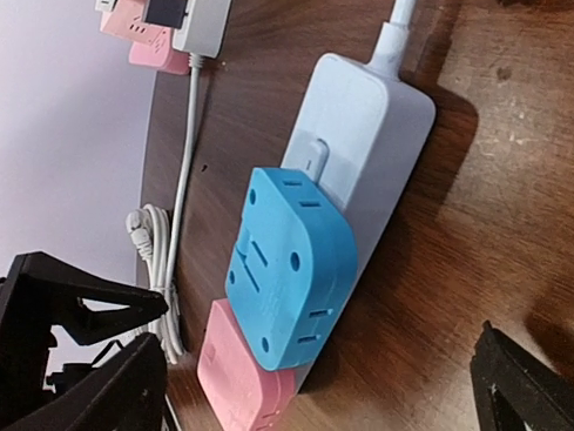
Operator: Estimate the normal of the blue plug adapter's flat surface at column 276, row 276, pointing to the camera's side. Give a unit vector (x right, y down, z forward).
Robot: x=-0.87, y=0.01, z=-0.49
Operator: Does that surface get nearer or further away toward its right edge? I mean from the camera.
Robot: Nearer.
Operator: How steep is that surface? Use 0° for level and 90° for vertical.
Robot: 2°.
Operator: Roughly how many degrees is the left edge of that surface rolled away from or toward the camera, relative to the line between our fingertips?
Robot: Away by 56°.
